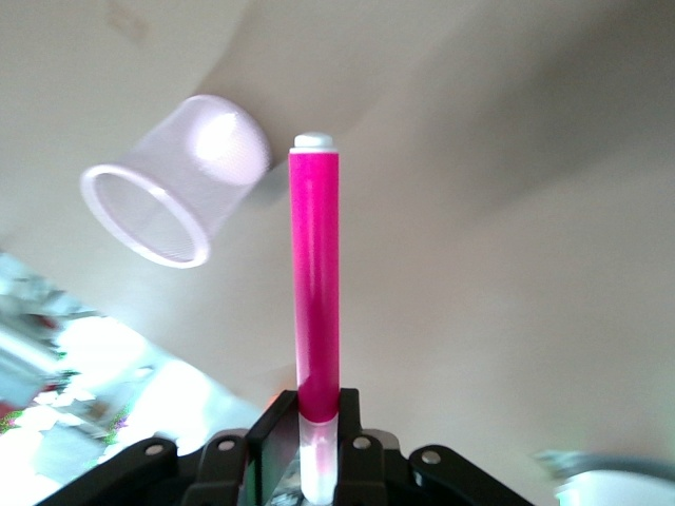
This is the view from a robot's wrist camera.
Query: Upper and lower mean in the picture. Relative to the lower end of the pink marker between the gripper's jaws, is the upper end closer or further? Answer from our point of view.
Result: Closer.
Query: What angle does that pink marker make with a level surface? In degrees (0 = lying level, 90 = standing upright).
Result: 31 degrees.
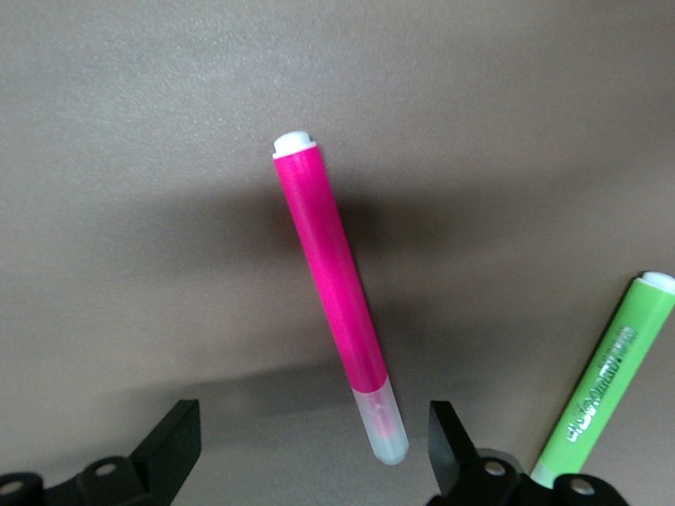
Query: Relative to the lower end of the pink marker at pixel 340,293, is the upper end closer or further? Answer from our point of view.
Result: Closer.
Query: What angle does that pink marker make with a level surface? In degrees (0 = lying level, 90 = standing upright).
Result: 0 degrees.
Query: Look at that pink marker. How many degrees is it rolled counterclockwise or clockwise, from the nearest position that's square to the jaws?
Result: 16 degrees counterclockwise.
